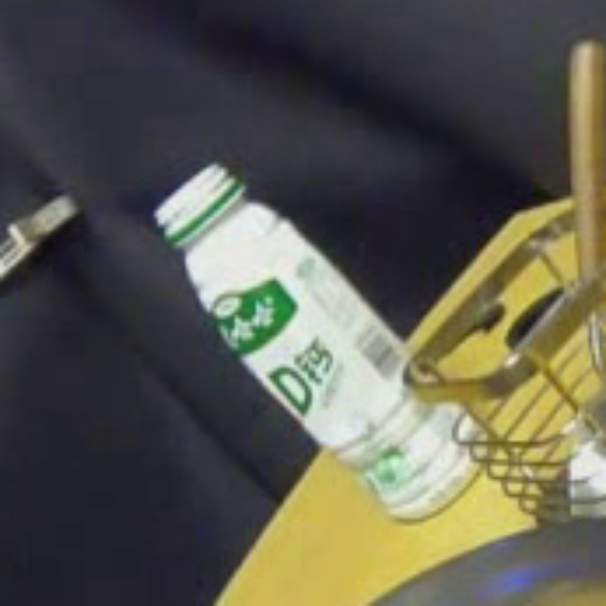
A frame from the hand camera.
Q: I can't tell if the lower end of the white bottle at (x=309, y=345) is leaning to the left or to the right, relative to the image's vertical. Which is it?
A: right
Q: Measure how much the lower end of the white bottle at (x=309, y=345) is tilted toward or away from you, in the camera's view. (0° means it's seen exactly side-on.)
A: away by 5 degrees
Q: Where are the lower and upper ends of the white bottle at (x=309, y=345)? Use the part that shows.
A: (x=445, y=505) and (x=188, y=180)
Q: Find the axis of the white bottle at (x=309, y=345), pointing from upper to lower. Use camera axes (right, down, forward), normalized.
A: x=0.60, y=0.80, z=0.05
